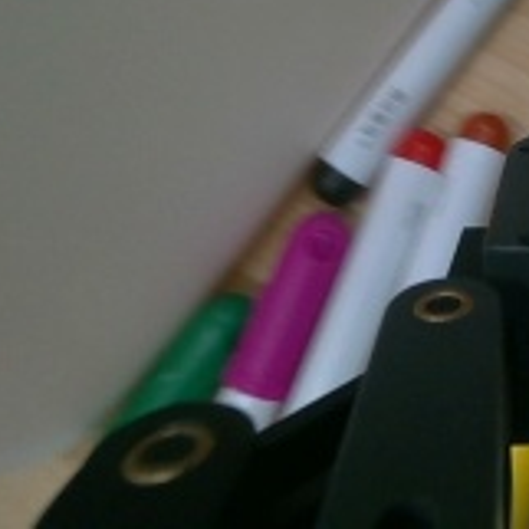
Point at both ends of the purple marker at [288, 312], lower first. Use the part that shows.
[238, 423] and [334, 212]
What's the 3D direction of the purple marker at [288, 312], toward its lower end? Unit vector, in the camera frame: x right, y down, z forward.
x=-0.38, y=0.92, z=0.09
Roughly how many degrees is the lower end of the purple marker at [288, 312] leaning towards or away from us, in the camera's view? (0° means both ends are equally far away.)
8° away from us
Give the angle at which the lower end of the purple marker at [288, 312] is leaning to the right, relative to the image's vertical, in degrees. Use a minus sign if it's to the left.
-25
